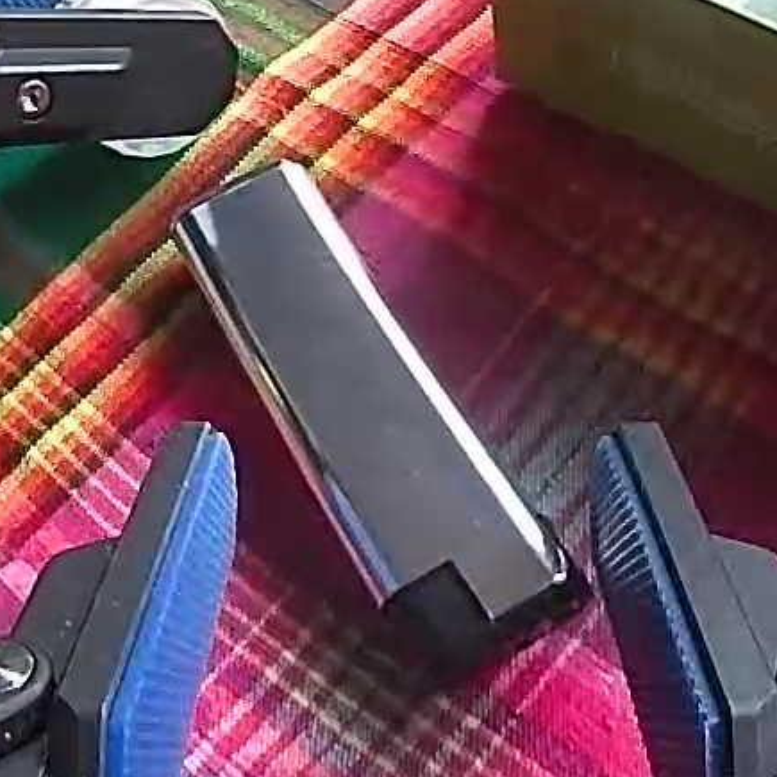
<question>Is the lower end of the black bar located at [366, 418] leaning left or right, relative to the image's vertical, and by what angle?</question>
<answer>Right by 30 deg</answer>
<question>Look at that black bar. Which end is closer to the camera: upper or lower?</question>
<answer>The lower end</answer>
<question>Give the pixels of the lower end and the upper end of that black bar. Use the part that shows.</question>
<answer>[506, 650] and [232, 181]</answer>
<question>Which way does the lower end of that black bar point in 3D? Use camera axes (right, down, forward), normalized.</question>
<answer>x=0.46, y=0.78, z=-0.42</answer>
